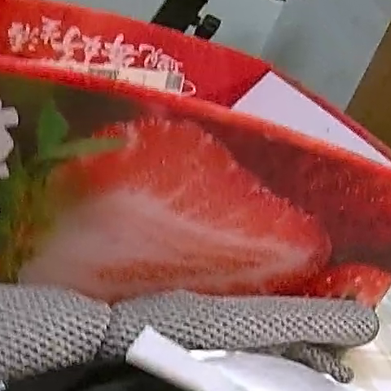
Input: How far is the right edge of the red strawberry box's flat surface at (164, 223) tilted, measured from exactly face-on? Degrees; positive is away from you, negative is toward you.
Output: 20
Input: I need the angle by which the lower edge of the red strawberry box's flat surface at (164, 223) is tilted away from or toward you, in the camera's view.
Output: 31 degrees away.
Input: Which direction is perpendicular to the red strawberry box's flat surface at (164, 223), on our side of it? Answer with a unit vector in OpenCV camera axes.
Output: x=0.33, y=0.46, z=-0.82
